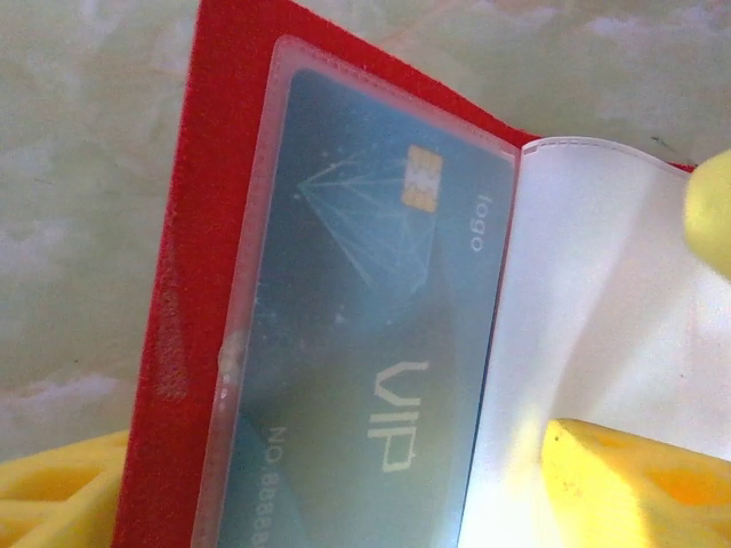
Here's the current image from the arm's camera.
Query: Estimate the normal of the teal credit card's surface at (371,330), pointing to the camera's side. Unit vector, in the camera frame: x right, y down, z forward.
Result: x=0.56, y=0.05, z=-0.83
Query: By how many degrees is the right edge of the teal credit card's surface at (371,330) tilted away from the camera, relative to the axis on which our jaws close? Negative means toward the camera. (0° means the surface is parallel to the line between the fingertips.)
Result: 35
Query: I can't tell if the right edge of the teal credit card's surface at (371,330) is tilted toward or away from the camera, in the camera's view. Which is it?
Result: away
